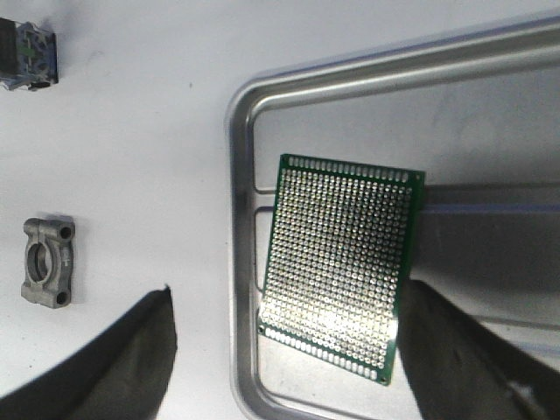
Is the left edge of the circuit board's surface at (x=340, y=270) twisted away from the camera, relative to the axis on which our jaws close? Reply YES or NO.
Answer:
YES
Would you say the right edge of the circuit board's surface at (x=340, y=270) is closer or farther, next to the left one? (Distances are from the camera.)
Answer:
closer
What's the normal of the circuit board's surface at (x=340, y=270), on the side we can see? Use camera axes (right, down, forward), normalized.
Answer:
(-0.53, 0.04, -0.85)
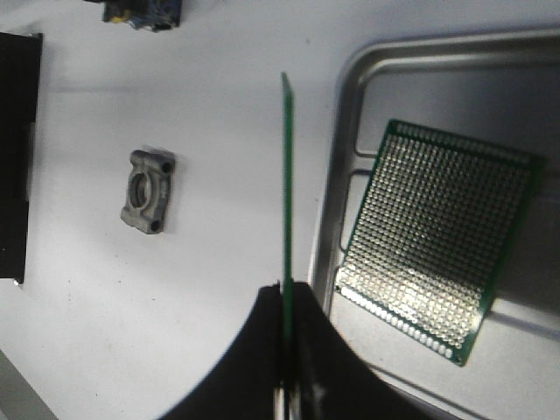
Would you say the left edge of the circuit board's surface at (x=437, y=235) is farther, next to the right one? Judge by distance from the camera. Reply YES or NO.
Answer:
YES
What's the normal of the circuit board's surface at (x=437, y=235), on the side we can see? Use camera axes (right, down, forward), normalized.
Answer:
(-0.66, -0.02, -0.75)
